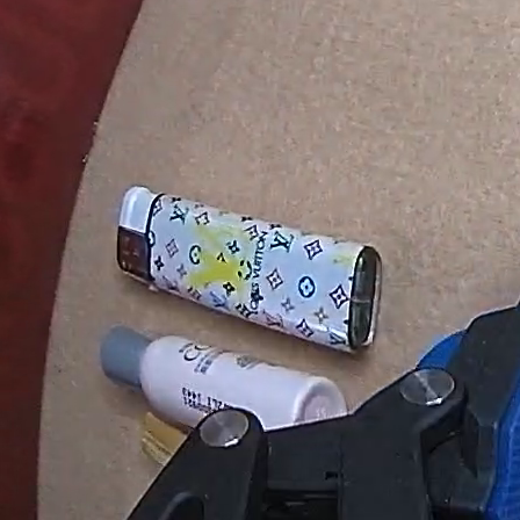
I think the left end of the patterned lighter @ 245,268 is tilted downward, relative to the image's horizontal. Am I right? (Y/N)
N
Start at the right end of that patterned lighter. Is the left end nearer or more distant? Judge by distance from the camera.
More distant
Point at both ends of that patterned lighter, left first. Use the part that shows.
115,222 and 378,306
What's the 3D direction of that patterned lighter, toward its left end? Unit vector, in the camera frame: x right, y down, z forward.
(-0.74, -0.18, 0.65)
